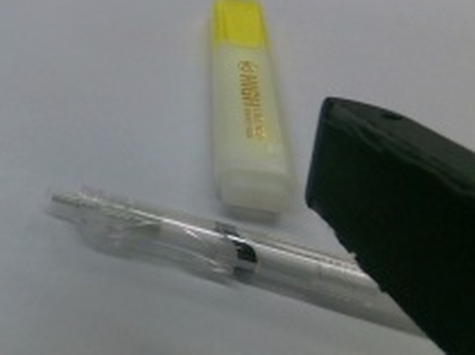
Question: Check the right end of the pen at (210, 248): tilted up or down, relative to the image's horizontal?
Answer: down

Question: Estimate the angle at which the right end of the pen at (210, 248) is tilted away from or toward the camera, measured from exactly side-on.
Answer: 2 degrees away

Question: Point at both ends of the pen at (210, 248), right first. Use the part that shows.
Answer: (424, 309) and (47, 202)

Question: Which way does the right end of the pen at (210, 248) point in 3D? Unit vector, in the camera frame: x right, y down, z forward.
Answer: [0.98, 0.21, 0.05]

